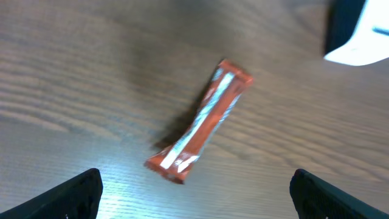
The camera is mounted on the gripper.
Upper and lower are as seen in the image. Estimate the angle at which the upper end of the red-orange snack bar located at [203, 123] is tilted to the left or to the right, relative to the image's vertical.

To the right by 33°.

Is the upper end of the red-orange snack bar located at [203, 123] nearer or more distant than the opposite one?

More distant.

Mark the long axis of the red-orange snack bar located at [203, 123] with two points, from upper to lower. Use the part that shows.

[239, 67] and [167, 181]

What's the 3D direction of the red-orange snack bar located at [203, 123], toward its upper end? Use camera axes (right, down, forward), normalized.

(0.54, -0.80, 0.28)

